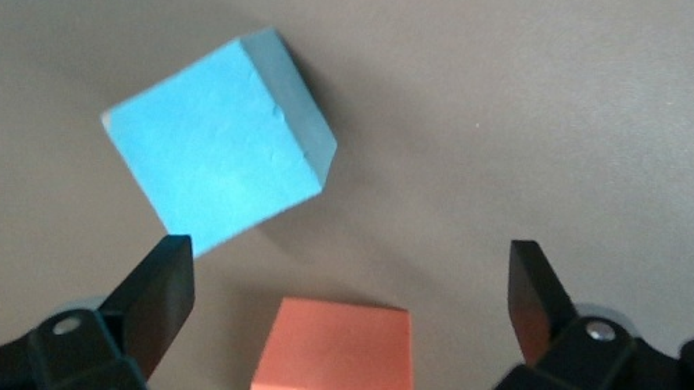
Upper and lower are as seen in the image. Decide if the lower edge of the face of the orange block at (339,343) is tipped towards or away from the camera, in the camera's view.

Towards.

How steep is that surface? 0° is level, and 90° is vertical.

90 degrees.

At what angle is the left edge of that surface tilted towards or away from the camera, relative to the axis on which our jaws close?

Towards by 8 degrees.

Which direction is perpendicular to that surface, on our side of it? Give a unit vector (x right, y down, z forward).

x=0.10, y=-0.92, z=-0.37

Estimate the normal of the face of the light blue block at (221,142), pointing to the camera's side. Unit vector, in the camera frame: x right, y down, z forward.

x=-0.09, y=0.35, z=-0.93

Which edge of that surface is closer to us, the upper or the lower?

Upper.

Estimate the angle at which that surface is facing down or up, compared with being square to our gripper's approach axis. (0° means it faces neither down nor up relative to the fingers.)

Down by 2 degrees.

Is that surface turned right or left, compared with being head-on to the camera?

Left.

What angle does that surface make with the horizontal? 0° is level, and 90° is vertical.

1 degree.

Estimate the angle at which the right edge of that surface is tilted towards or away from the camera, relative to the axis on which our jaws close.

Towards by 1 degree.

